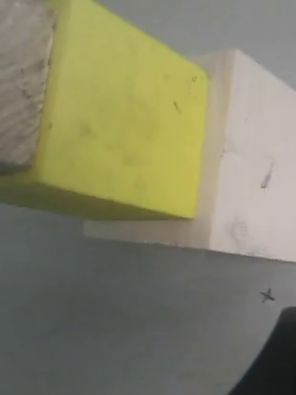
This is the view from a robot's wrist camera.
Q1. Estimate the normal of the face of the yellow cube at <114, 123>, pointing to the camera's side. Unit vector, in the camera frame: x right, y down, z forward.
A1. (0.63, -0.04, -0.78)

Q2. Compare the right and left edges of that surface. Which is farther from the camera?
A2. The right edge

